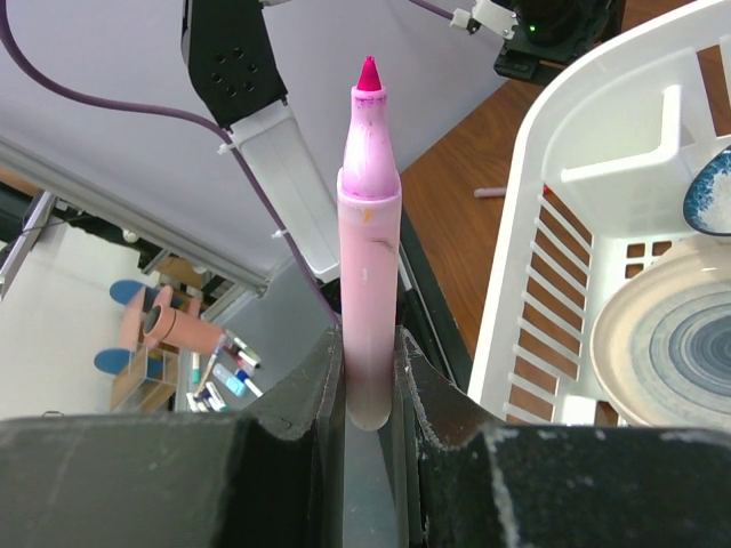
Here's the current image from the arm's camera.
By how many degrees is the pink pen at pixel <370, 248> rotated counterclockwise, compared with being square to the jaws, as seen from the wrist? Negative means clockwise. 0
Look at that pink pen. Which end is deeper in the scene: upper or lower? lower
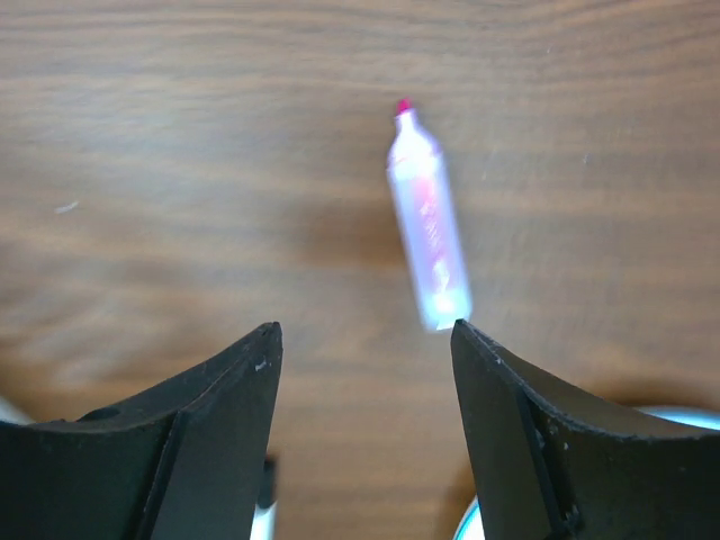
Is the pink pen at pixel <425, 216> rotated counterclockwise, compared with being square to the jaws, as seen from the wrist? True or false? true
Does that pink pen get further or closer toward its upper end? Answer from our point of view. closer
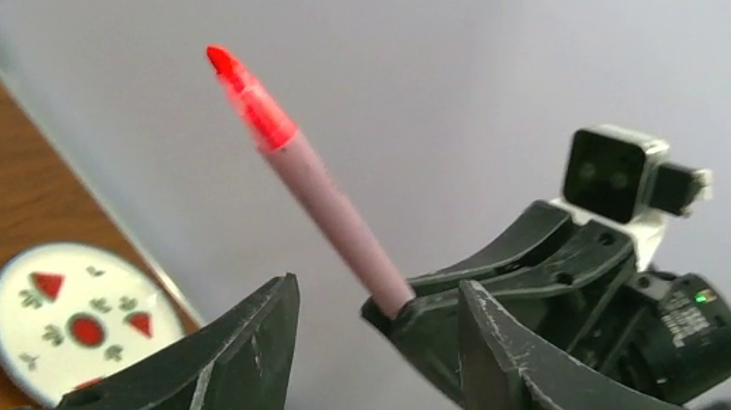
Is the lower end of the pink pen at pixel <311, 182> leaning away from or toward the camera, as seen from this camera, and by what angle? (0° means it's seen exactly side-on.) 37 degrees away
